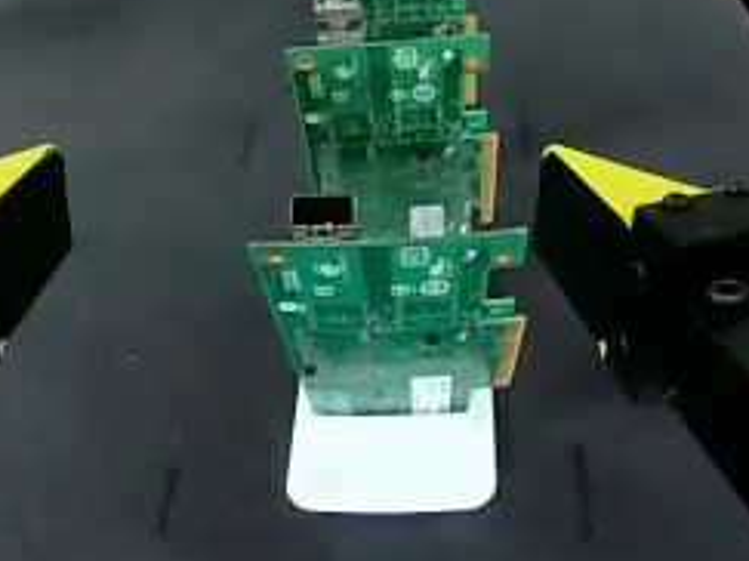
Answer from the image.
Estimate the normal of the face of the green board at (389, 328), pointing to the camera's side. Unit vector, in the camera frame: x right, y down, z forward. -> (-0.02, 0.84, -0.54)
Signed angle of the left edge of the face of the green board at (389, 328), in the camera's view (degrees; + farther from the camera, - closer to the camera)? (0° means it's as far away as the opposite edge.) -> 0
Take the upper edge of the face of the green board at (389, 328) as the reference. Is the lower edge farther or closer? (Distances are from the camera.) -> farther
